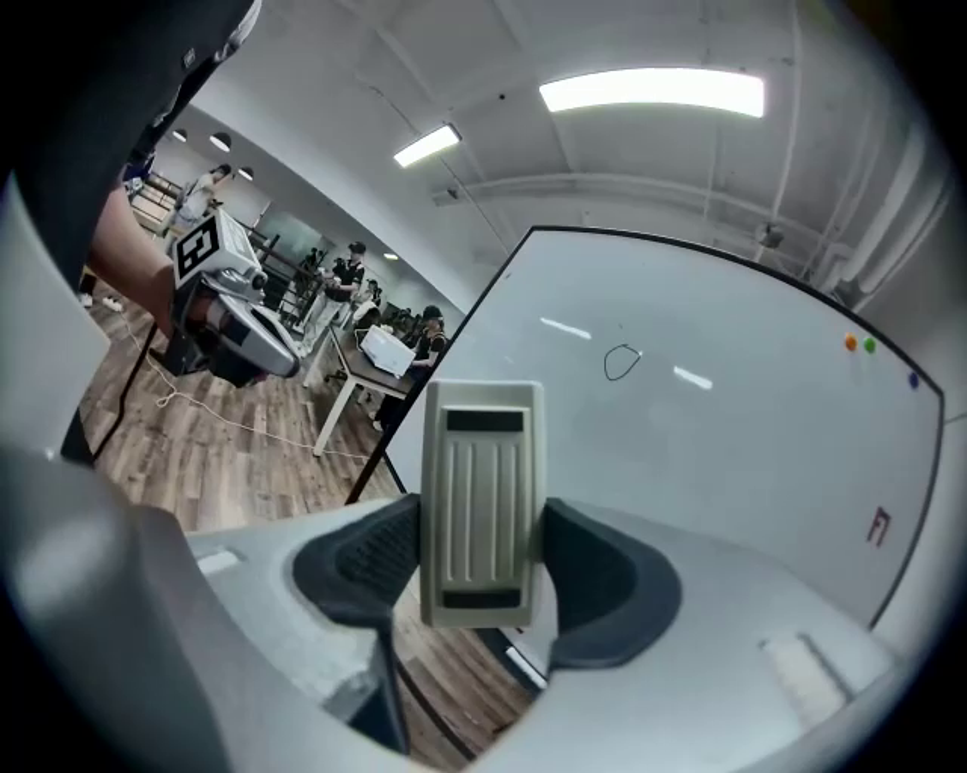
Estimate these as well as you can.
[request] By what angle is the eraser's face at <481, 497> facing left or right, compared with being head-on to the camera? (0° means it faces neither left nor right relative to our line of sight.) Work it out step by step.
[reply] Normal (right, down, forward): x=0.03, y=-0.33, z=-0.94
Result: right by 1°
